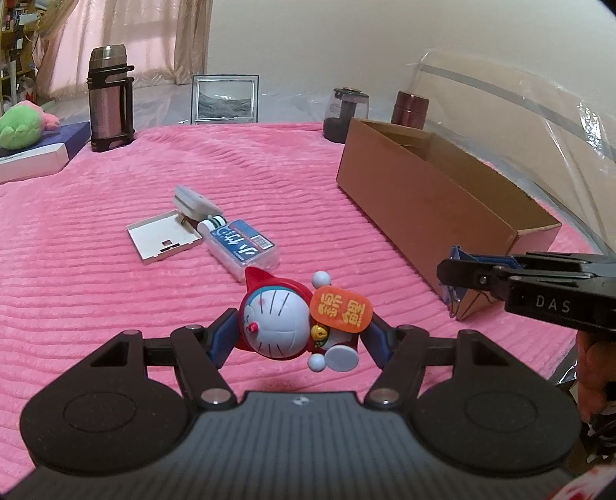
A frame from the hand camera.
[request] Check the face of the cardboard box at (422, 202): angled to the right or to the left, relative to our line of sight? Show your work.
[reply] Normal (right, down, forward): x=-0.91, y=0.13, z=-0.40
Result: left
